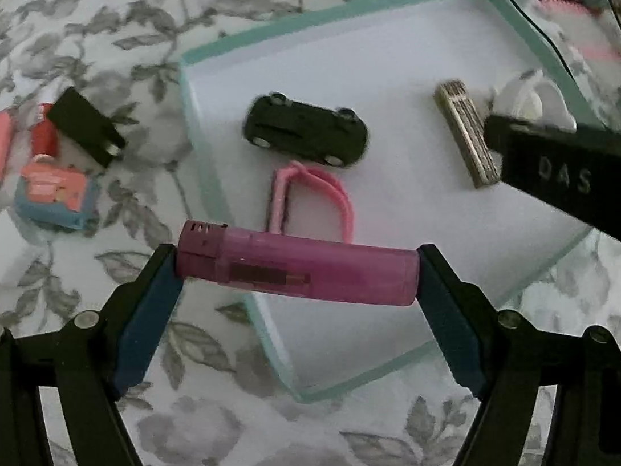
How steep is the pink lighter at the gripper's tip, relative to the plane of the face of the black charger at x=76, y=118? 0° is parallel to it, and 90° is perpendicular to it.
3 degrees
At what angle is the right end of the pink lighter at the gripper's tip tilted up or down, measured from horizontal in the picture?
9 degrees down
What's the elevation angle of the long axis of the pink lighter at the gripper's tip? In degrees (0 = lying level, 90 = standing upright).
3 degrees
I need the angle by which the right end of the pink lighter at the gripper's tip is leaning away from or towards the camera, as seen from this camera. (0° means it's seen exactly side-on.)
2 degrees away from the camera
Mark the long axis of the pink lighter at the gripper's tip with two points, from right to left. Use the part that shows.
x=418, y=283 and x=177, y=246
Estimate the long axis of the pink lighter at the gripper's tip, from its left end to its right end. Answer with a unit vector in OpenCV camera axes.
x=0.99, y=0.15, z=0.05
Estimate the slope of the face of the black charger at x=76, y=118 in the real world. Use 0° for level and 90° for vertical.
7 degrees
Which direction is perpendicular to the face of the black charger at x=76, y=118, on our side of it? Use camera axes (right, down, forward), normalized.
x=0.14, y=-0.20, z=-0.97
